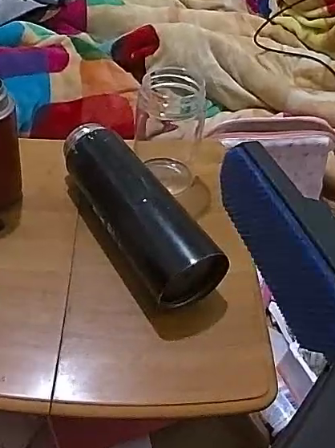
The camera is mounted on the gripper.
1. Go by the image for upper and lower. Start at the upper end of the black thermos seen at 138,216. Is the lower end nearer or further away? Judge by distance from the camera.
Nearer.
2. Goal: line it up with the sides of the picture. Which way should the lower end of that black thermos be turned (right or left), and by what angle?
Turn it 39° left.
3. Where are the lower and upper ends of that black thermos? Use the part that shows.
205,297 and 71,132
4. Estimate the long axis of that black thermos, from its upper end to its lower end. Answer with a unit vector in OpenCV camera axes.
x=0.54, y=0.62, z=-0.57
